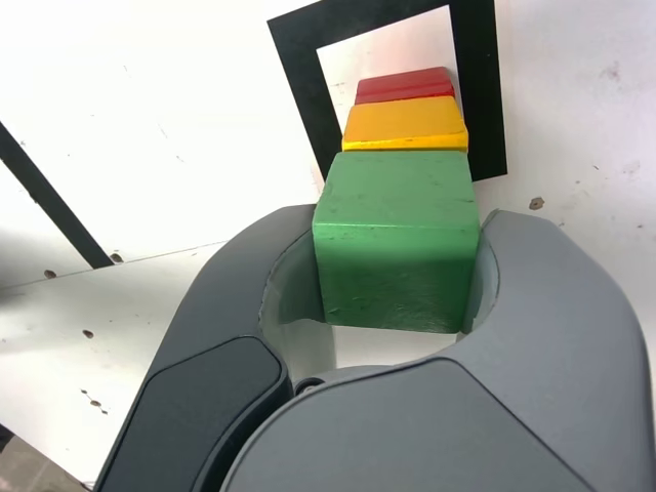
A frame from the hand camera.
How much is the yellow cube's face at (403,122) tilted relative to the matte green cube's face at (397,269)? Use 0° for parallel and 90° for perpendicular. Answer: 85 degrees
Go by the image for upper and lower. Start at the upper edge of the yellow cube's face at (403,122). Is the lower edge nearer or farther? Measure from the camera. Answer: Nearer
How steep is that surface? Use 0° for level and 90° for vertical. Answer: 89 degrees
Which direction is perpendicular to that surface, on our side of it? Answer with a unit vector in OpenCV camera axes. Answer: x=-0.11, y=-0.79, z=-0.60
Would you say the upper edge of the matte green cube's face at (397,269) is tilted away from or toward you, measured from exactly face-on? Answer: Toward
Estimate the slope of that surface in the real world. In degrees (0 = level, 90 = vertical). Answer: 5 degrees
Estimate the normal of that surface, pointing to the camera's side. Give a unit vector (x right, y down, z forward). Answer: x=-0.18, y=0.54, z=-0.82
